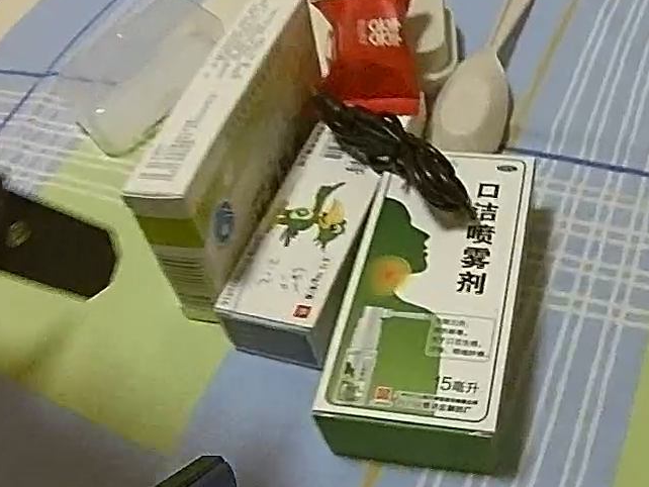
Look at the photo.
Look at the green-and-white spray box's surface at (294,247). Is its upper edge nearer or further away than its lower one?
further away
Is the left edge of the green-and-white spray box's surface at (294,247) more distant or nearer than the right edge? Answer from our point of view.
more distant
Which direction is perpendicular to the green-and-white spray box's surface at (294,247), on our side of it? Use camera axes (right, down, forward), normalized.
[-0.21, -0.64, -0.74]
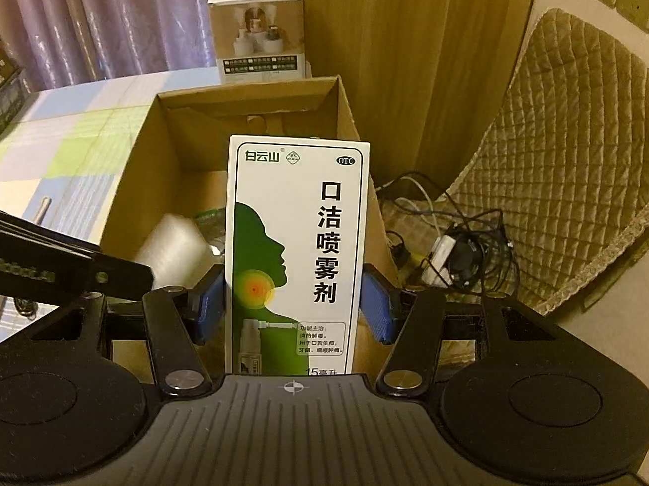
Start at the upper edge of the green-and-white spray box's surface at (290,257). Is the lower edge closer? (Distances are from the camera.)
no
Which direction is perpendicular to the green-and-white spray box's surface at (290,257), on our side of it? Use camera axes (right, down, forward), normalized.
[0.13, 0.14, -0.98]
